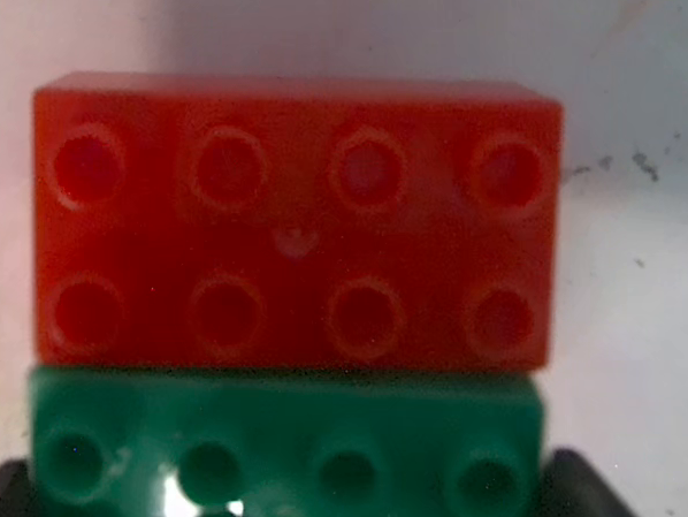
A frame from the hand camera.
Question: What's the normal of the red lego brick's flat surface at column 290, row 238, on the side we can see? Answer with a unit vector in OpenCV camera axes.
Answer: (0.08, 0.36, -0.93)

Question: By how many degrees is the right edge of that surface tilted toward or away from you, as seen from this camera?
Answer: away by 1 degree

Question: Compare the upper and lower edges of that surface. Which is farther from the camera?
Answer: lower

